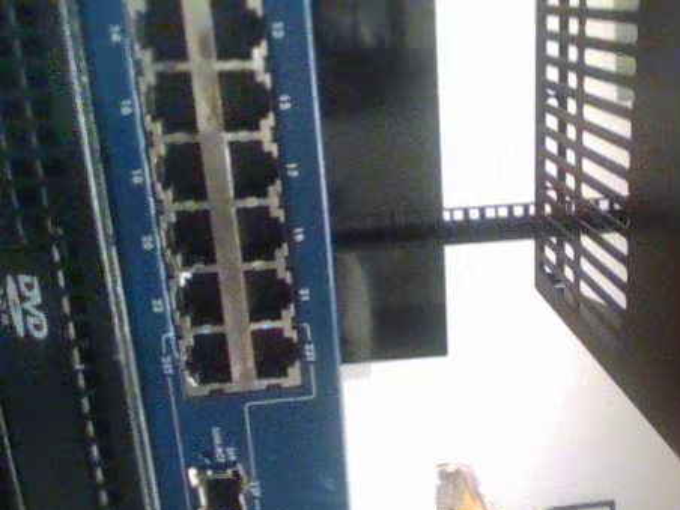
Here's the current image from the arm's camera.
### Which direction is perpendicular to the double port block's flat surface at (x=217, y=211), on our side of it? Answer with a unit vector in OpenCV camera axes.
[0.07, 0.26, -0.96]

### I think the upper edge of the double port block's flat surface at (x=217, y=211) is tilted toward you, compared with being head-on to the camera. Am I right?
Yep.

